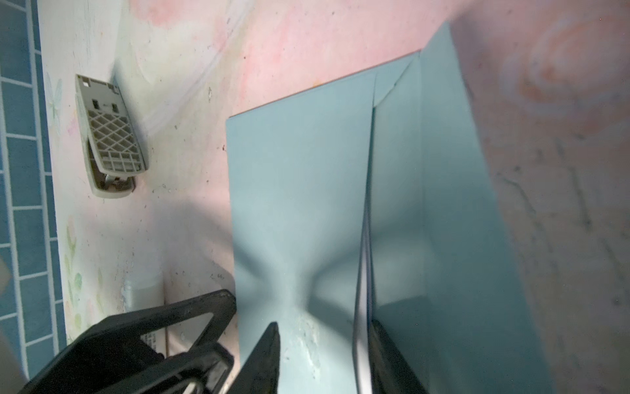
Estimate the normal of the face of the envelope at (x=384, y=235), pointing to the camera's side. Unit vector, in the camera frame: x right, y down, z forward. [-0.54, 0.03, -0.84]
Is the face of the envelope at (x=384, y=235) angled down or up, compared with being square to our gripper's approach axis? up
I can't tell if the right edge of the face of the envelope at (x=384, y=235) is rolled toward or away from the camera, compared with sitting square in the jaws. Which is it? toward
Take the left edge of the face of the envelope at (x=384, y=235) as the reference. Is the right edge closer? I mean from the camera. yep
